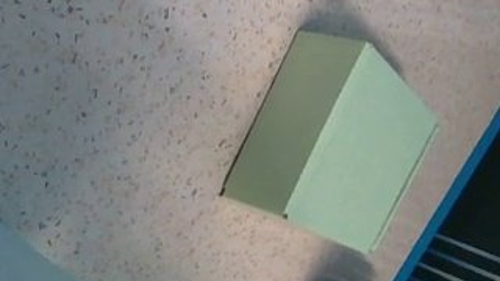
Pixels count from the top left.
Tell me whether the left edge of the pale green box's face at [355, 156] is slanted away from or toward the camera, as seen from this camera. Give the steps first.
Normal (right, down, forward): [0.81, 0.32, -0.50]
Result: toward the camera
